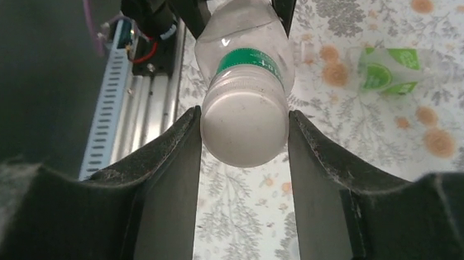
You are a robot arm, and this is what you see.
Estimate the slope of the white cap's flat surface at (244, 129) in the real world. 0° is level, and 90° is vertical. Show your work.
Normal (right, down, forward): [-0.02, 0.50, -0.86]
Up: [-0.13, -0.37, -0.92]
Result: 53°
